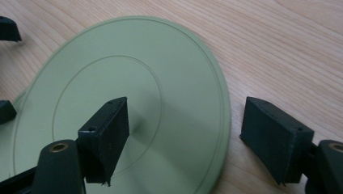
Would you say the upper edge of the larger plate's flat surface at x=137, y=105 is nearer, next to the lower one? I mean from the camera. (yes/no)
No.
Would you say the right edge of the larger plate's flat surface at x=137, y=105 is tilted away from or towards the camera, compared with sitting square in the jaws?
Towards the camera.
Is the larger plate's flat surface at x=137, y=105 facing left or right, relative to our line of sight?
Left.
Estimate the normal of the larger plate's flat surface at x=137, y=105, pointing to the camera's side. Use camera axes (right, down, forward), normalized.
(-0.22, -0.32, -0.92)
